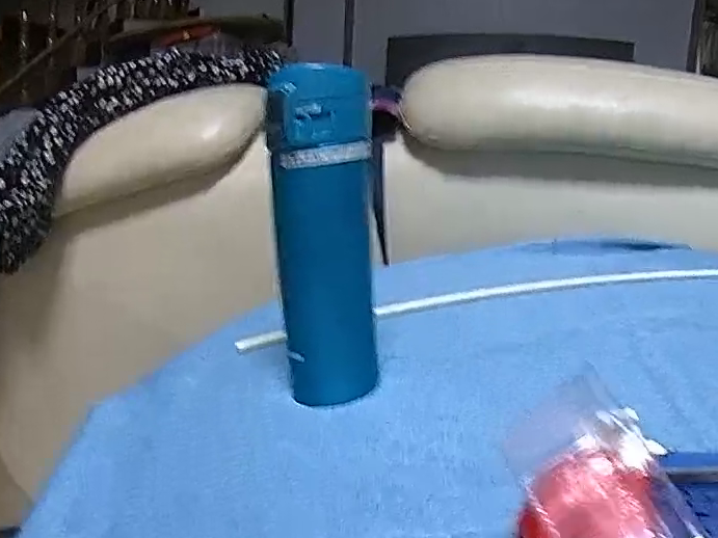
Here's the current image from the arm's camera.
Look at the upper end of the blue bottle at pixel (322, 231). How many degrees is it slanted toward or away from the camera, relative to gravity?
Toward the camera by 2°

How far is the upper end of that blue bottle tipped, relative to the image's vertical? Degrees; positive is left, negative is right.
3

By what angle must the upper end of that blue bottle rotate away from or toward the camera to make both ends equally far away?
Turn it away from the camera by 14°

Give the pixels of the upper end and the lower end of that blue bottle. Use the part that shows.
(318, 60) and (338, 403)

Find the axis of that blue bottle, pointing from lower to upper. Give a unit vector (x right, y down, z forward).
x=-0.08, y=-0.95, z=-0.30

